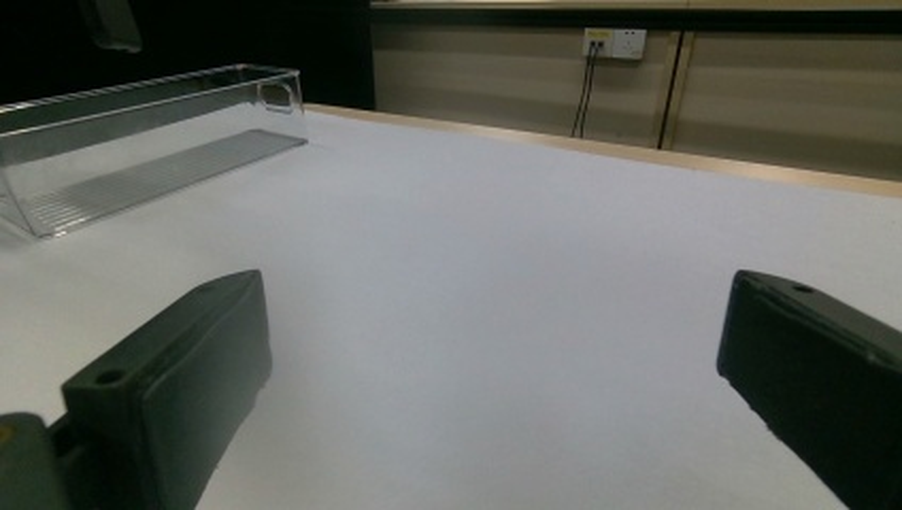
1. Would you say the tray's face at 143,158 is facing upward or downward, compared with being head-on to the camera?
down
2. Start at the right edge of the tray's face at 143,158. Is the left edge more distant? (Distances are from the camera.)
no
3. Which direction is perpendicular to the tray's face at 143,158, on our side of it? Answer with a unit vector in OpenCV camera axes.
(0.84, 0.30, -0.45)
